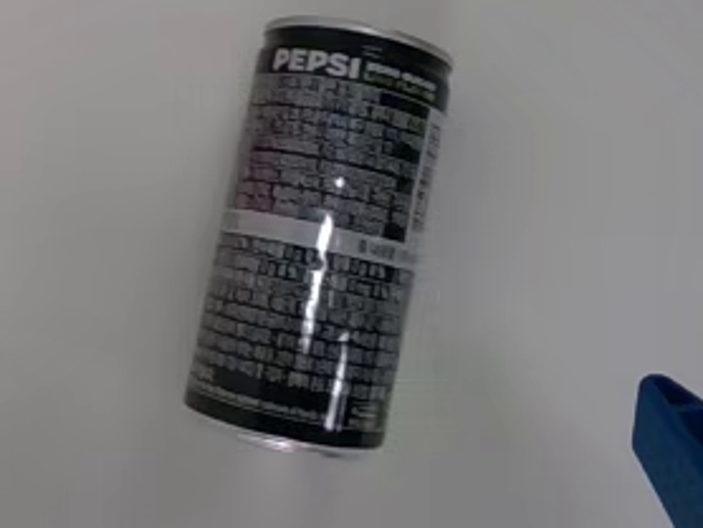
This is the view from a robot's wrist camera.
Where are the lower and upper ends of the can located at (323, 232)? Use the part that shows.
(277, 446) and (368, 25)
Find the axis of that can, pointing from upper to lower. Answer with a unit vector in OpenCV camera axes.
[-0.21, 0.98, -0.03]
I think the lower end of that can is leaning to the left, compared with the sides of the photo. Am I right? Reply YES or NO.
YES
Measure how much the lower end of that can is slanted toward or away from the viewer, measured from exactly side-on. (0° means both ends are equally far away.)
toward by 3 degrees
